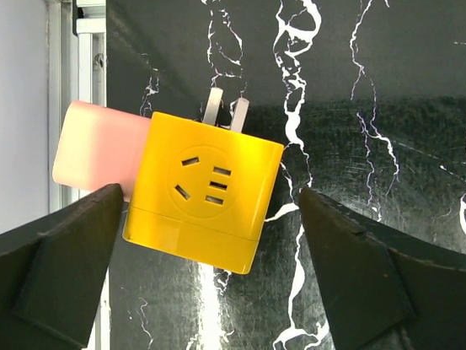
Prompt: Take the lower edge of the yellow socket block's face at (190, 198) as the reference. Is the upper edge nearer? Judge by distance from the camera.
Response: yes

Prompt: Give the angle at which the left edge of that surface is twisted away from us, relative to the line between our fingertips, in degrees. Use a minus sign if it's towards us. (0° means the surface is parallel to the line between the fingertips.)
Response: 4

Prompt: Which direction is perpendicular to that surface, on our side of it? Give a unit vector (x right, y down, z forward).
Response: x=-0.01, y=0.09, z=-1.00

